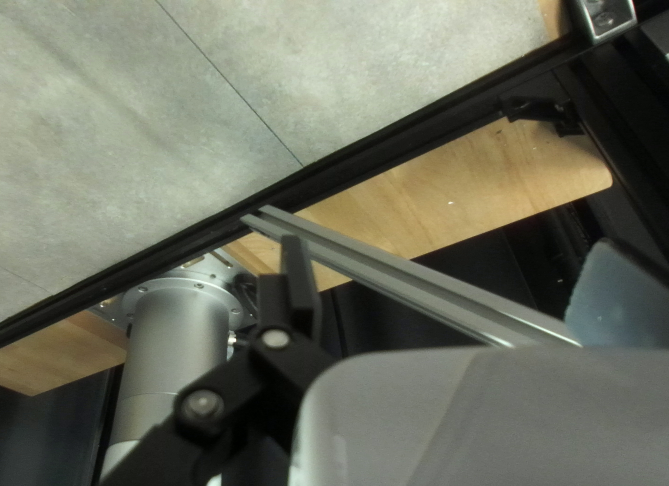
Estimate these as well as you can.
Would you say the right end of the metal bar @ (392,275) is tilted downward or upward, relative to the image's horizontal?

Downward

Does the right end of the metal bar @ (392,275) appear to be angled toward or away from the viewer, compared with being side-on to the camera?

Toward the viewer

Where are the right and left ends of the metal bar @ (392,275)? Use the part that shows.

(574,359) and (245,206)

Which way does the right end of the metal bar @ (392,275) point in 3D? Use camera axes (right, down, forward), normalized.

x=0.69, y=0.32, z=-0.65

